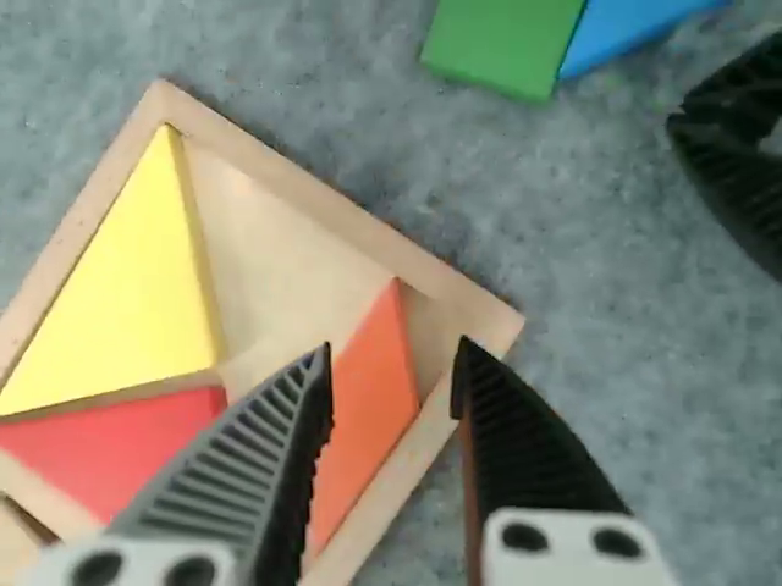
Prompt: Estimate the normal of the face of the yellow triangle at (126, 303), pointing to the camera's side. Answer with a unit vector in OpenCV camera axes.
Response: (-0.12, -0.07, -0.99)

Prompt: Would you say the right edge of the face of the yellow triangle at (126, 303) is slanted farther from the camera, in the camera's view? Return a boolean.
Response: False

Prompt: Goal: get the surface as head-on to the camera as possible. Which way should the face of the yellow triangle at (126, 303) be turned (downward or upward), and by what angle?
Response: Turn it down by 4 deg

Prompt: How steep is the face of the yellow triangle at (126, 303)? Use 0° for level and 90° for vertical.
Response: 1 deg

